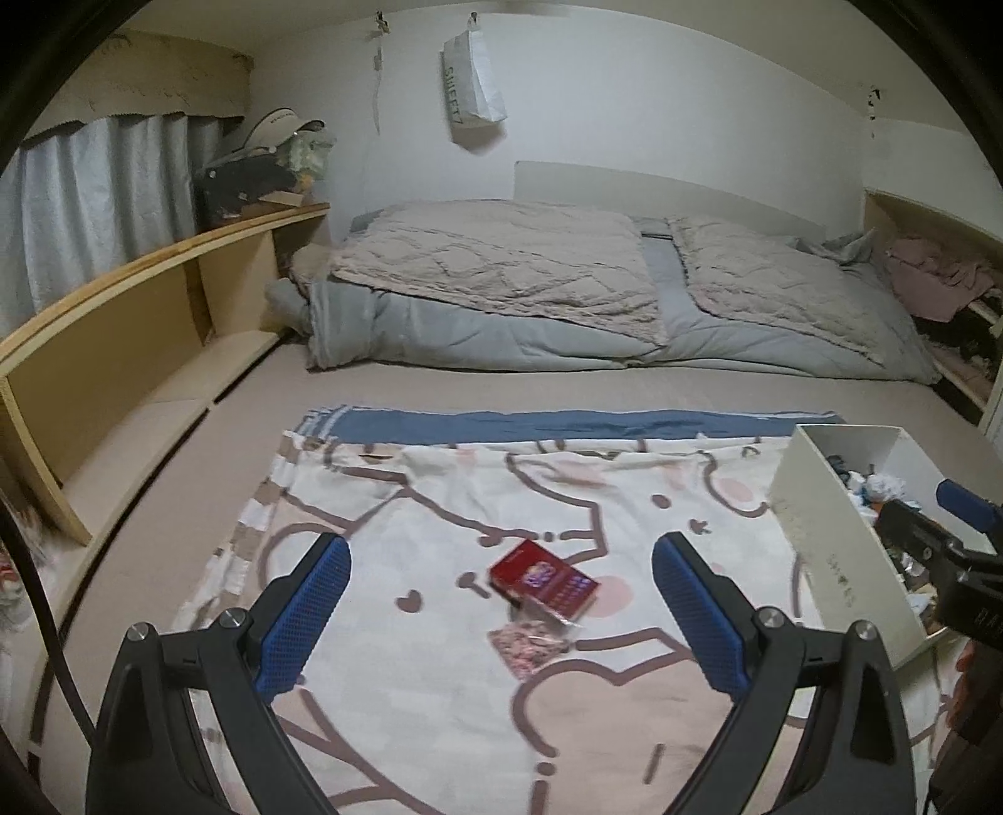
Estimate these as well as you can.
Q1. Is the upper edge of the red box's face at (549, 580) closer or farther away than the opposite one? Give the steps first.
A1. Normal (right, down, forward): [0.00, -0.85, -0.52]
Result: Farther away.

